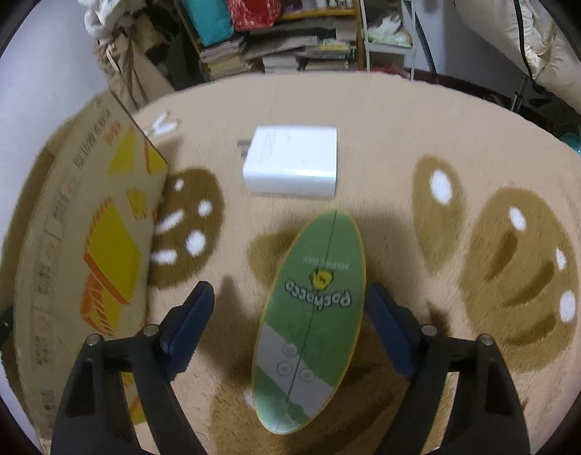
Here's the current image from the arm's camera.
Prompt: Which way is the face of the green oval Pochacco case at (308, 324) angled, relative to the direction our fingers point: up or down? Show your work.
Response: Normal (right, down, forward): [-0.19, -0.44, -0.88]
Fingers: [-0.01, -0.27, 0.96]
Result: up

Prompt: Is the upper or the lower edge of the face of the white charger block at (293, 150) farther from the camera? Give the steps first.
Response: Normal (right, down, forward): [-0.12, -0.45, -0.88]
Result: upper

